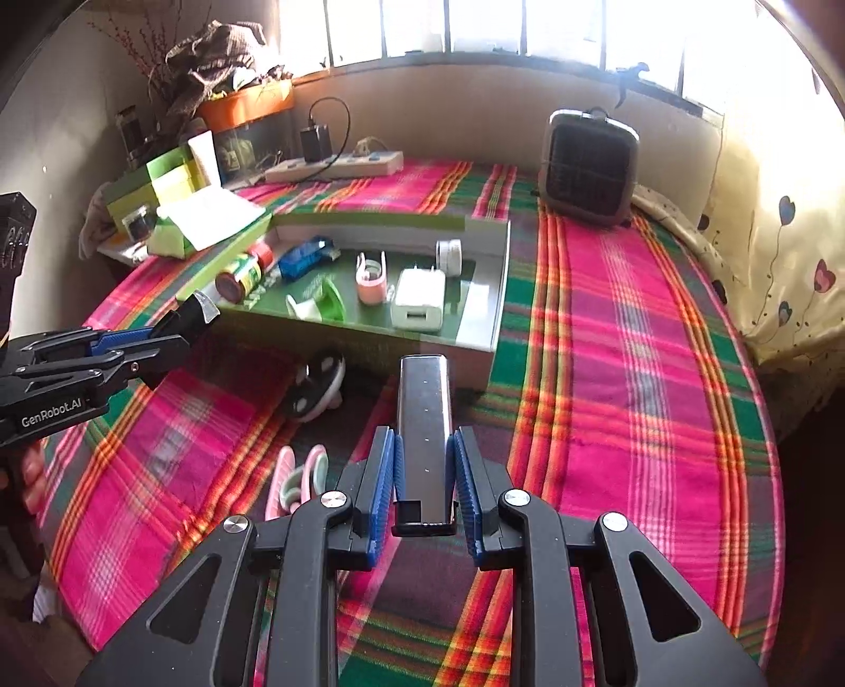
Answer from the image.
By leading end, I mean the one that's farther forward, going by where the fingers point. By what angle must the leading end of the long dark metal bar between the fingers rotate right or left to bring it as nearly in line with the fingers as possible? Turn it 2 deg right
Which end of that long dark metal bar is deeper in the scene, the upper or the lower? The upper end
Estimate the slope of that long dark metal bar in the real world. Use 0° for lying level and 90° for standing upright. 1 deg
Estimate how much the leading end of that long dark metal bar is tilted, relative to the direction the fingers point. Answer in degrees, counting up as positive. 34
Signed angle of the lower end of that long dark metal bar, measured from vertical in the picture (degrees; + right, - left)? 2
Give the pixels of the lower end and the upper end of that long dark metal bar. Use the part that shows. <427, 535> and <420, 355>
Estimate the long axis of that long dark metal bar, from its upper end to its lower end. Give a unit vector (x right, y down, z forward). [0.03, 0.73, -0.68]
